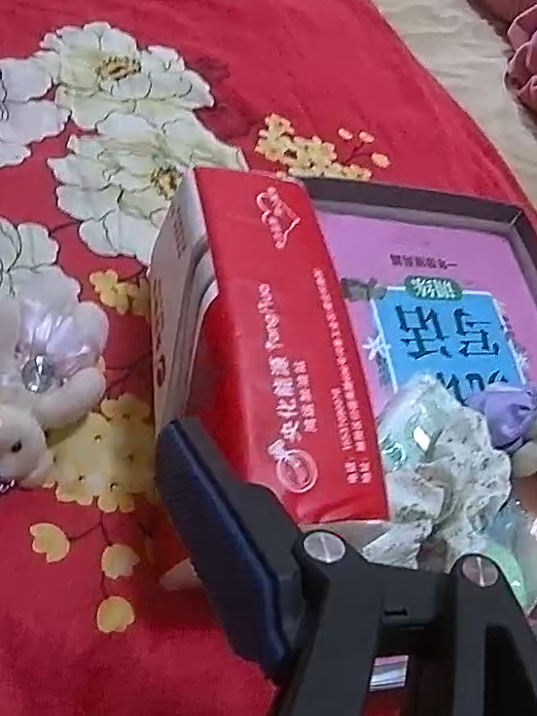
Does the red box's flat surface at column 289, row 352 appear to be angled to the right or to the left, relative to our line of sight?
right

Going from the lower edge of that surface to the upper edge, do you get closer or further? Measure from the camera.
further

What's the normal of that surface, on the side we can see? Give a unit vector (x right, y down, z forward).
(0.38, -0.52, -0.76)

